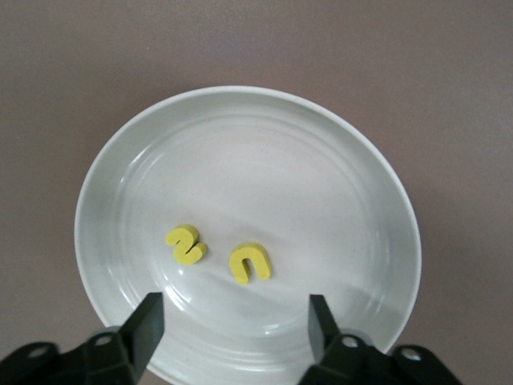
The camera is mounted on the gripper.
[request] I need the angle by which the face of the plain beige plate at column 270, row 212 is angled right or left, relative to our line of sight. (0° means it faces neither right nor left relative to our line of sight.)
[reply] left by 6 degrees
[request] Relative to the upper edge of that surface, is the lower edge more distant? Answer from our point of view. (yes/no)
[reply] yes
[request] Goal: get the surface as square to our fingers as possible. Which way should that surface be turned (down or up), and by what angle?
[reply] turn it up by 9 degrees
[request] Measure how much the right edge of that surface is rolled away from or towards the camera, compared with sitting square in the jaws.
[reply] towards by 9 degrees
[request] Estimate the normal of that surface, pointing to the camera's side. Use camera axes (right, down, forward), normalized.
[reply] [-0.14, 0.27, -0.95]
